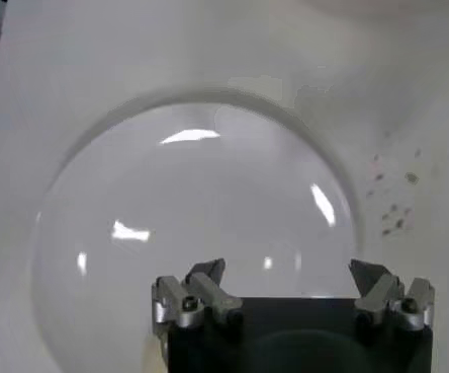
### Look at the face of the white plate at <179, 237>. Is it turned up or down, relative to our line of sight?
down

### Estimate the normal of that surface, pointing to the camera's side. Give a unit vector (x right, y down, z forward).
[0.02, 0.08, -1.00]

